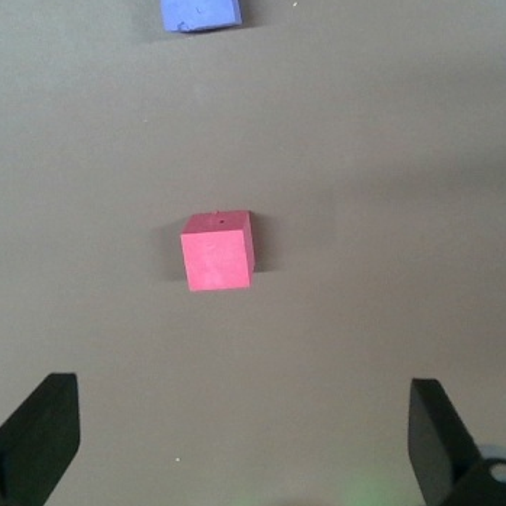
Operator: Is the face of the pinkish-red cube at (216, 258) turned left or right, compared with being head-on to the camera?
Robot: left
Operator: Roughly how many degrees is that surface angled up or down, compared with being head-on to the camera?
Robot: down by 23 deg
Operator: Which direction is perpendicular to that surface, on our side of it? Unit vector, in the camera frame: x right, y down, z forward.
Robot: x=-0.10, y=0.38, z=-0.92
